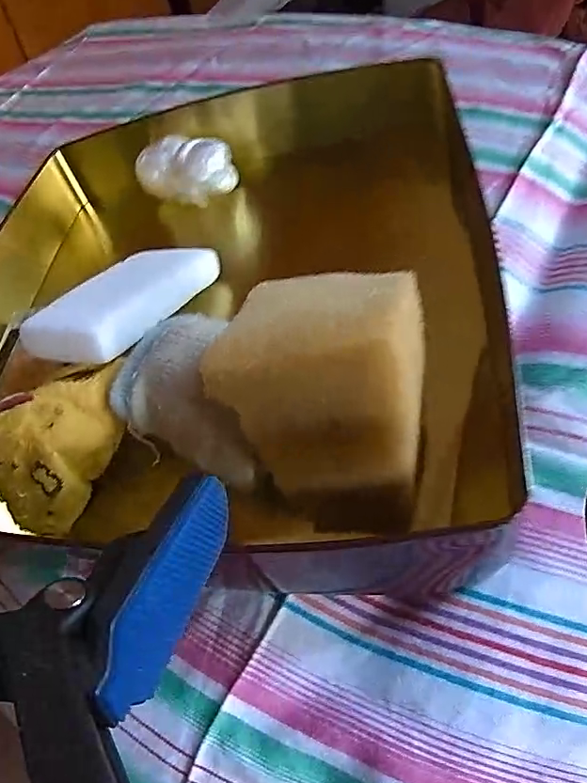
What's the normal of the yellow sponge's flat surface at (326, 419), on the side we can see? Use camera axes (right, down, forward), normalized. x=-0.18, y=0.67, z=-0.72
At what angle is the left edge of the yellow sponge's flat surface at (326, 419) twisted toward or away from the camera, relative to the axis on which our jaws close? 2 deg away from the camera
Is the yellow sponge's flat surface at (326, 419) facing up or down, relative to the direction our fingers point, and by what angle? 20 deg down
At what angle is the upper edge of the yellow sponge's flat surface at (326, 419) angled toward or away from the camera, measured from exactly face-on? 45 deg toward the camera
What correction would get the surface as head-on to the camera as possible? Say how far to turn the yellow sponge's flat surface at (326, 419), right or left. turn it 11 deg right
